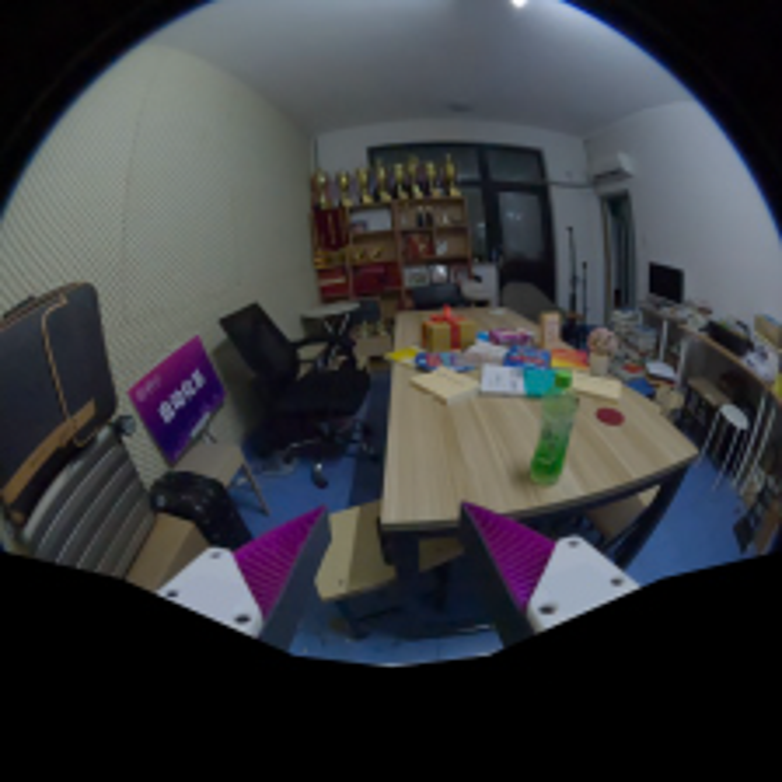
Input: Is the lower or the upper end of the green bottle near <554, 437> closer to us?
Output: the upper end
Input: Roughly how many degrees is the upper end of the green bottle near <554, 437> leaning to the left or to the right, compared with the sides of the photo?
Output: to the right by 13 degrees
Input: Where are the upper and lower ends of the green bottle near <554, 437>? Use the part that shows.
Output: <563, 388> and <541, 484>
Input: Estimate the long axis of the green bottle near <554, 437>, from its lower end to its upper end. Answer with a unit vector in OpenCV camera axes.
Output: [-0.05, -0.92, -0.39]
